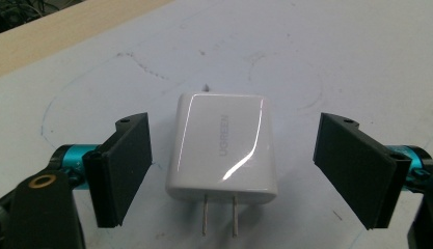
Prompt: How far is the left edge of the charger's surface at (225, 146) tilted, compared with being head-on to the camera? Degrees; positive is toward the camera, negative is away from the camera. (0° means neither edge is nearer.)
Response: 5

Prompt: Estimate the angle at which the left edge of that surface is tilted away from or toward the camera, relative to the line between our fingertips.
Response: 2 degrees toward

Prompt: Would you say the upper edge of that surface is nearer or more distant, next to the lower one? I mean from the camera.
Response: More distant

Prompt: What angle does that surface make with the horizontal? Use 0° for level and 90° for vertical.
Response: 0 degrees

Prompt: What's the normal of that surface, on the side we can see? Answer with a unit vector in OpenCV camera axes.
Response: (0.04, -0.48, -0.88)

